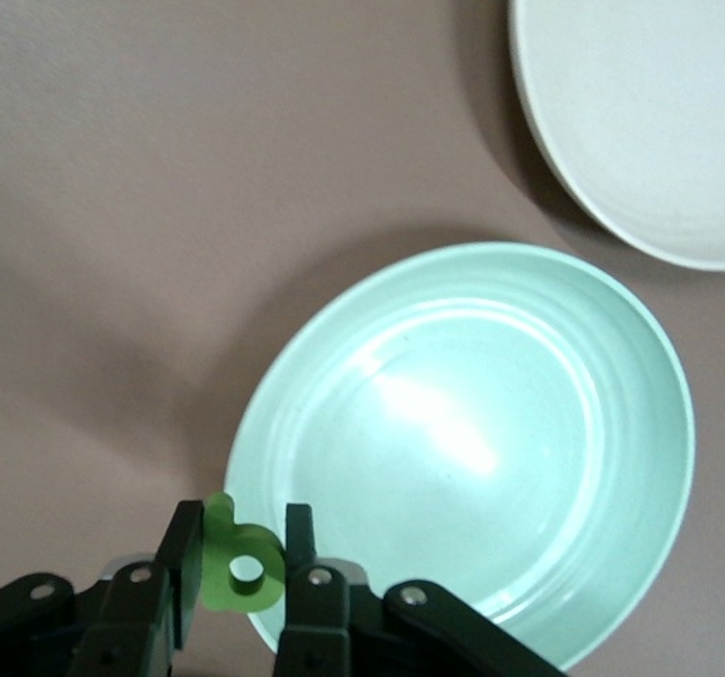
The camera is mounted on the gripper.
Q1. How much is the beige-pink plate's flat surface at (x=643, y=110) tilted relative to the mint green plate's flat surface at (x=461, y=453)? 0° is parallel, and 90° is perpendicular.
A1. 2 degrees

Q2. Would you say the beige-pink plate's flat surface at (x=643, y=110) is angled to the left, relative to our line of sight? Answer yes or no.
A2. No

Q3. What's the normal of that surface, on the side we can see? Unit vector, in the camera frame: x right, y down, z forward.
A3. (0.33, 0.16, -0.93)

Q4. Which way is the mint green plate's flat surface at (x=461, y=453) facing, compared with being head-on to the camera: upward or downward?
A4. Down

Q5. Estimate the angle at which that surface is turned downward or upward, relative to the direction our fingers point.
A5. 6 degrees down

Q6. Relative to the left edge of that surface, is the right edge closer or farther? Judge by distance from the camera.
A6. Farther

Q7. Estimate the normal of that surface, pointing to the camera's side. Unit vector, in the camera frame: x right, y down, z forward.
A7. (0.31, 0.18, -0.93)

